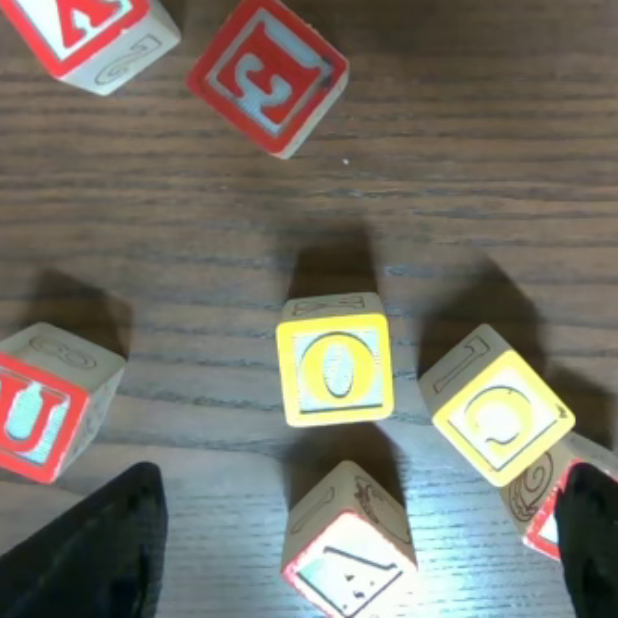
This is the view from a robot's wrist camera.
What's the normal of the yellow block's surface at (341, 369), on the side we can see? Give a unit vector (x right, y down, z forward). (-0.05, 0.21, -0.98)
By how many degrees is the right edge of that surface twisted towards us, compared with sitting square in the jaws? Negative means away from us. -2
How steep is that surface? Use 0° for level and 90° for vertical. 1°
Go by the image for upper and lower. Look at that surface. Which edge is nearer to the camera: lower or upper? the upper edge
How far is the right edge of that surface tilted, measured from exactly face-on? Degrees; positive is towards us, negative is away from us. 0
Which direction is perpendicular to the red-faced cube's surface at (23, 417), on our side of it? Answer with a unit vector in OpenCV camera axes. (-0.03, 0.21, -0.98)
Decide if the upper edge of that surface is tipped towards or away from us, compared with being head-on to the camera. towards us
